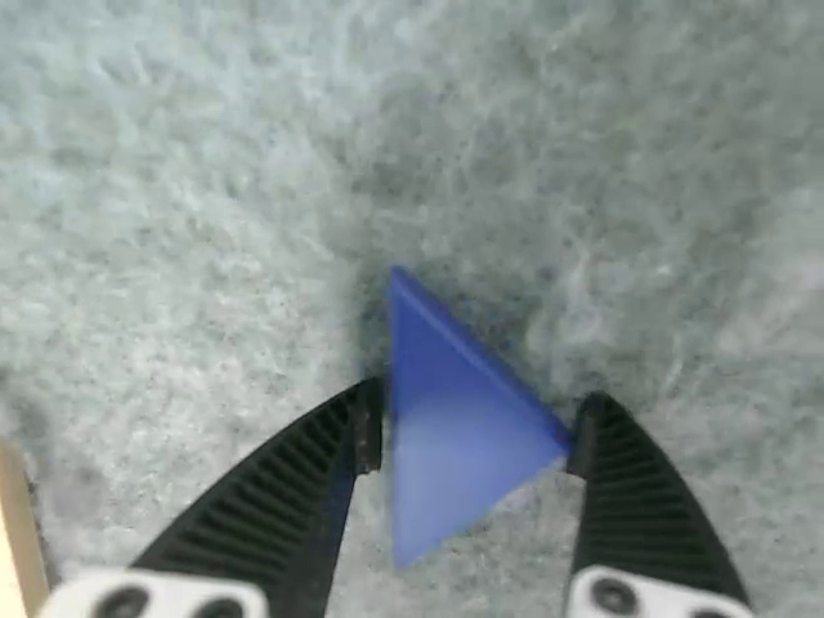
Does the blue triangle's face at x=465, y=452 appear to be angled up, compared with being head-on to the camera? no
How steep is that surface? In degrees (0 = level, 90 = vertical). 3°
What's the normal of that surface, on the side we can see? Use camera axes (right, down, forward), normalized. (-0.08, 0.45, -0.89)
